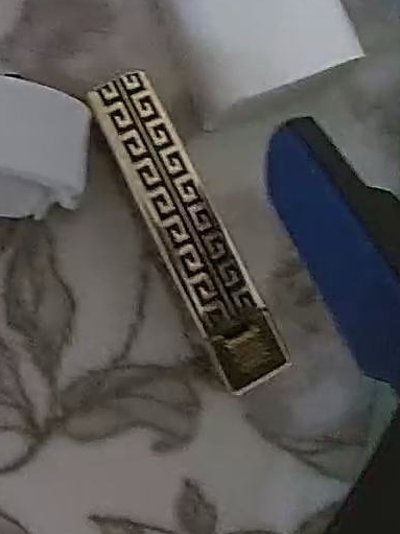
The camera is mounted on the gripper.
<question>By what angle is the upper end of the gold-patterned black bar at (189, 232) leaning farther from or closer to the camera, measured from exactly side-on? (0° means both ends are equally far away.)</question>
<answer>Closer by 1°</answer>
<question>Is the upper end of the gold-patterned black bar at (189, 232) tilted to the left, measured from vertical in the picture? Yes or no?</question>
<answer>Yes</answer>
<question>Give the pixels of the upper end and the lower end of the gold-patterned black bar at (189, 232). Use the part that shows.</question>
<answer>(111, 80) and (264, 381)</answer>
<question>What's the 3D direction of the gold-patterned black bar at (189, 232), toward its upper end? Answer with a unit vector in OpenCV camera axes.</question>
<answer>(-0.45, -0.89, -0.08)</answer>
